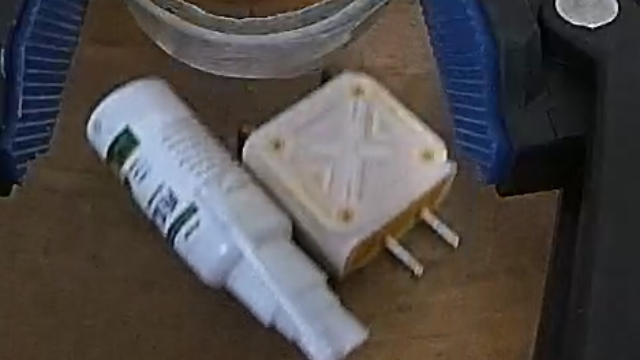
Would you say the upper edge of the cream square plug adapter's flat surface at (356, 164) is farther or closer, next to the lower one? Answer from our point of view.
farther

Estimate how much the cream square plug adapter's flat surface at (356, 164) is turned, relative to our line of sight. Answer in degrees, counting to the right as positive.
6

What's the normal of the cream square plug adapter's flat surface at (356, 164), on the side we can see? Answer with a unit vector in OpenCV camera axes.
(0.07, -0.38, -0.92)

